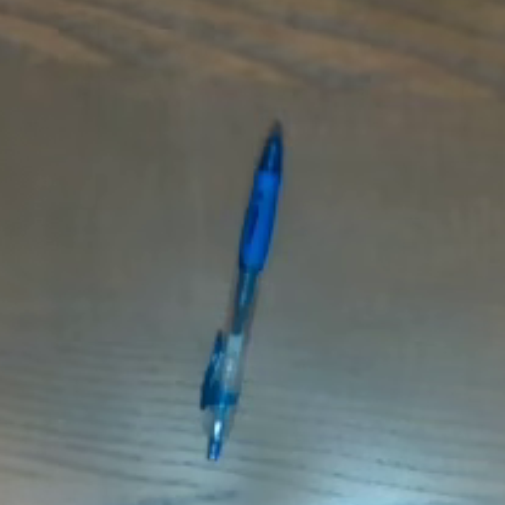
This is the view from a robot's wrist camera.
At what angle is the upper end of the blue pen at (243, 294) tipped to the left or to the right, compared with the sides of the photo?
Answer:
12 degrees right
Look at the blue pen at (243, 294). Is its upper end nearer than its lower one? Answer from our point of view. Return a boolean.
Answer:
true
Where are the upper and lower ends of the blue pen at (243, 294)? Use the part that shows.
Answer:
(281, 124) and (207, 459)
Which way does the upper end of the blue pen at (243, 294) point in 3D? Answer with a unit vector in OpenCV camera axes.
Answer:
[0.22, -0.97, -0.13]
